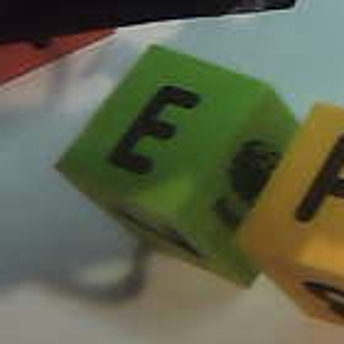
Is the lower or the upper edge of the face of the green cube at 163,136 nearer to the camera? the lower edge
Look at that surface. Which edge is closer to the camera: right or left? the right edge
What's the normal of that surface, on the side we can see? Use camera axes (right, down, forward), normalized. (-0.48, -0.51, -0.71)
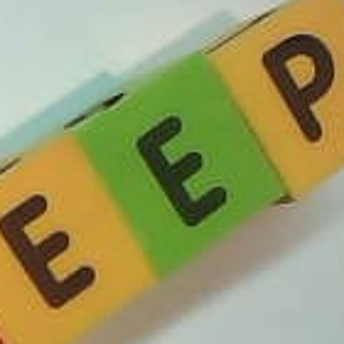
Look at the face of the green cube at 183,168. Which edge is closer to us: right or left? the left edge
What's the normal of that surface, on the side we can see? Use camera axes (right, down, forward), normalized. (0.48, -0.12, -0.87)
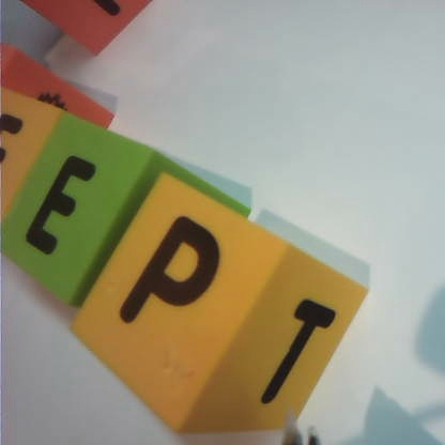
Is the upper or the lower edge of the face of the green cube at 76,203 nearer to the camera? the lower edge
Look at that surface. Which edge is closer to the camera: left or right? the right edge
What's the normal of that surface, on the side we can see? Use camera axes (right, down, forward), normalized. (-0.60, -0.32, -0.73)
